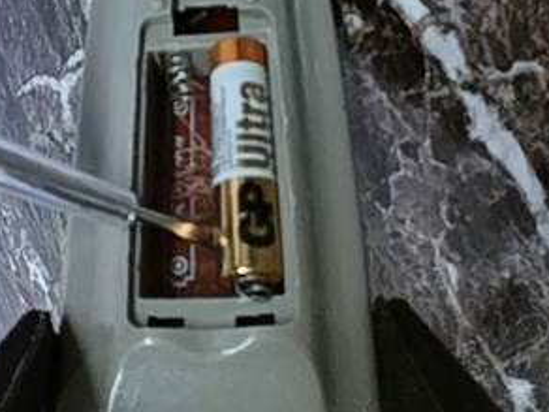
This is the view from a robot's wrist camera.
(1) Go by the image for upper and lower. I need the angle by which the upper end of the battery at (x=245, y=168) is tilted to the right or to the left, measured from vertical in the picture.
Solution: to the left by 4°
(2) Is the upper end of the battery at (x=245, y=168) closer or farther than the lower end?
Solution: farther
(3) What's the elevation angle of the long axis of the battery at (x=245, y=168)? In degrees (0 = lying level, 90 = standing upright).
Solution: 29°
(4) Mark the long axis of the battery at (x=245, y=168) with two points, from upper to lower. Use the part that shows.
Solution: (x=236, y=38) and (x=254, y=299)
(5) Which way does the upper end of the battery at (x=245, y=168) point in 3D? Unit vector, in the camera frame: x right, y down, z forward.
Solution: [-0.09, -0.94, 0.33]
